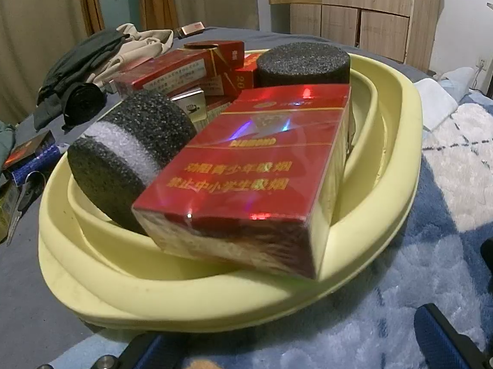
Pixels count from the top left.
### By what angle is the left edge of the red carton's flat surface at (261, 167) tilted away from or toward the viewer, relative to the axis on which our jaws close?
6 deg away from the viewer

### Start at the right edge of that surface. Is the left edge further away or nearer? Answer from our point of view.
Further away

